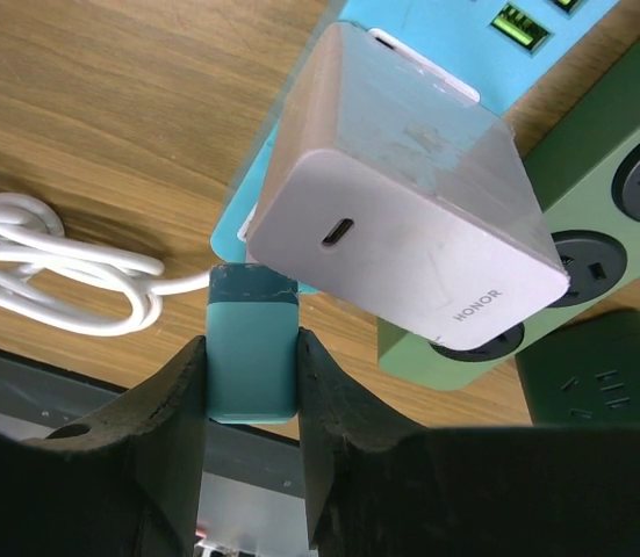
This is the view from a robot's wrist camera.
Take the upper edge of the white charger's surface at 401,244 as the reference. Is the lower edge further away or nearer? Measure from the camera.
further away
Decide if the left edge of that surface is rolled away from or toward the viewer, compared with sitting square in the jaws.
away
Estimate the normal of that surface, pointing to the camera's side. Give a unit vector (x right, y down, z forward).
(-0.11, 0.66, -0.74)
